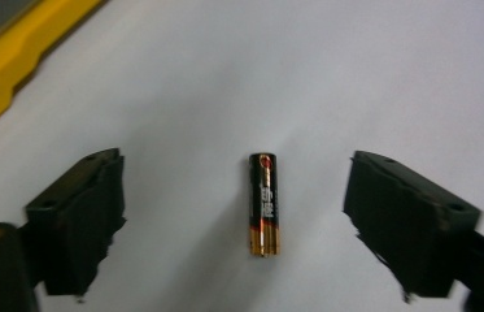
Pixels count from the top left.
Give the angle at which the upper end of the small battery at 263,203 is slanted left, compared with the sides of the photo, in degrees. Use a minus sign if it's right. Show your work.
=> Ends: upper 262,153; lower 265,256
Result: 1
